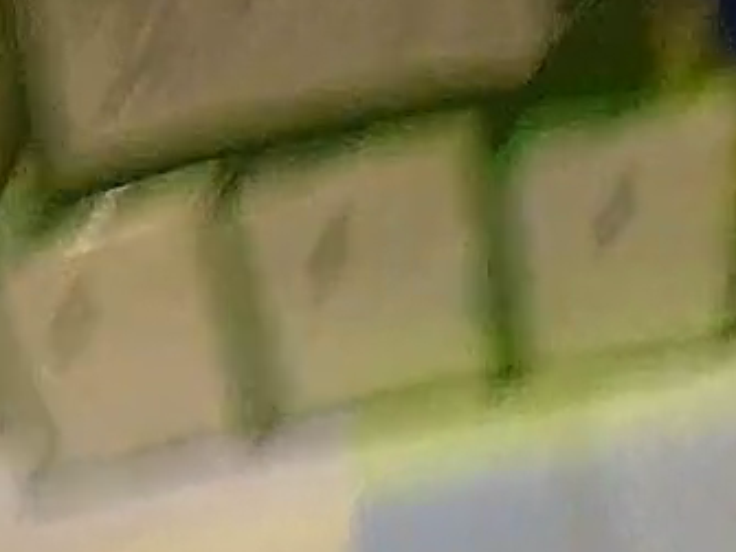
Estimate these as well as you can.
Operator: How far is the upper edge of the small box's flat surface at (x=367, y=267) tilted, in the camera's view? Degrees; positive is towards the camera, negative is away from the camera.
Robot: 27
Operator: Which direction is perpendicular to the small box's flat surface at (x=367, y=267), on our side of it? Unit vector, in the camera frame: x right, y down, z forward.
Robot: (0.05, 0.46, -0.89)
